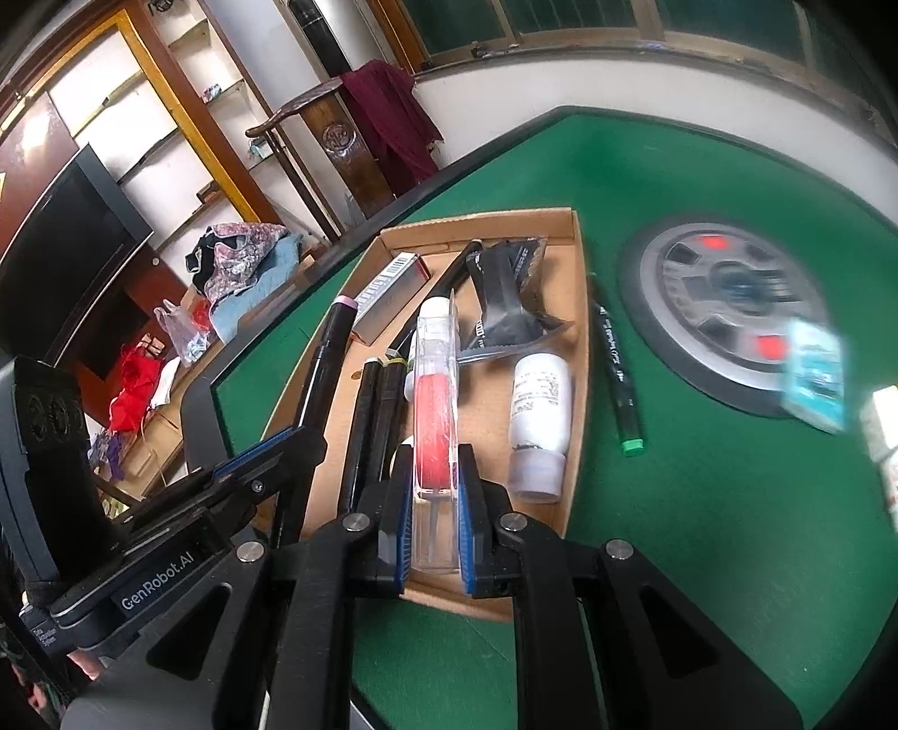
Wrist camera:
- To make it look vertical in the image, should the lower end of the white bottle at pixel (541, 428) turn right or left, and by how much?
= turn it right by 4°
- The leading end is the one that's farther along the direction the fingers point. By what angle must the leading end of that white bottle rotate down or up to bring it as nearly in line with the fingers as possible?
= turn it down by 48°
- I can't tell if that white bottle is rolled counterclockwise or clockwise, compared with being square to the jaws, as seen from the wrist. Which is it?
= clockwise
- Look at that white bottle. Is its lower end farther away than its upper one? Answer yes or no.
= no
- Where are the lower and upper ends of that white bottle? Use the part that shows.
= (533, 502) and (545, 353)
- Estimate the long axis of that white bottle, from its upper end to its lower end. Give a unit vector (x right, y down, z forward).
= x=-0.17, y=0.87, z=-0.47
